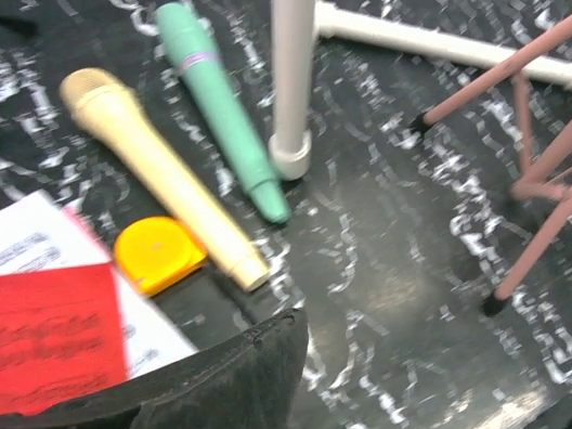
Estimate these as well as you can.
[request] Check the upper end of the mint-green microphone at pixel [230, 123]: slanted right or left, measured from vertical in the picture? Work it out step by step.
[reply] Ends: upper [167, 3]; lower [282, 223]
Result: Left.
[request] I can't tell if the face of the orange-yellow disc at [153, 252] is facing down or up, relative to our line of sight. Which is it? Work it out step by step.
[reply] Normal (right, down, forward): x=-0.02, y=-0.35, z=-0.94
Result: Up.
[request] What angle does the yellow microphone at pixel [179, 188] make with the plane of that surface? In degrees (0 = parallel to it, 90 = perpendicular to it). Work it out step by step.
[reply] Ends: lower [263, 282]; upper [74, 71]
Axis, upper to lower (right, down, forward): x=0.62, y=0.73, z=-0.28
Other normal: x=-0.02, y=-0.35, z=-0.94
Result: 0 degrees.
